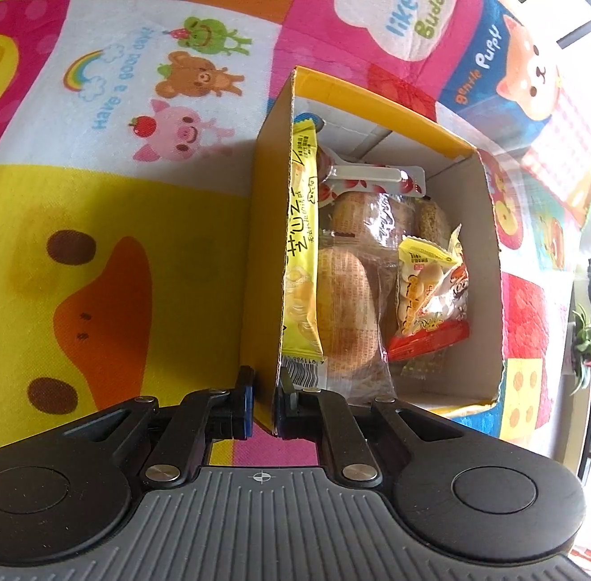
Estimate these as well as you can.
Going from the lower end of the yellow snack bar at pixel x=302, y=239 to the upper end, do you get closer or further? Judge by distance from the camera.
further

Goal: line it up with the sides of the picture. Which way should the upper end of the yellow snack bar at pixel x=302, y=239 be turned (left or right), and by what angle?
turn it 2 degrees left

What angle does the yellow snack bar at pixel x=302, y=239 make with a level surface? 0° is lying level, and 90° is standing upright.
3 degrees

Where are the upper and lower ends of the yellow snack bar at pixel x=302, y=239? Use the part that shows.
x=303, y=119 and x=297, y=359

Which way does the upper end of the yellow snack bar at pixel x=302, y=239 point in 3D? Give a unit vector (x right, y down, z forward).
[0.04, -0.97, 0.24]

